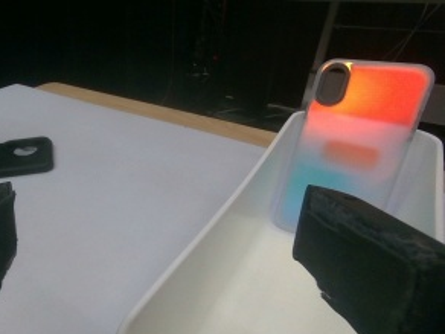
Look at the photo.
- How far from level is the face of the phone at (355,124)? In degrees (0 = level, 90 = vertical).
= 69 deg.
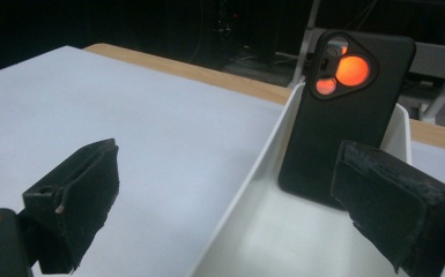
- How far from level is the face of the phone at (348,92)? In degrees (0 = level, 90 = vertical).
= 69 deg.
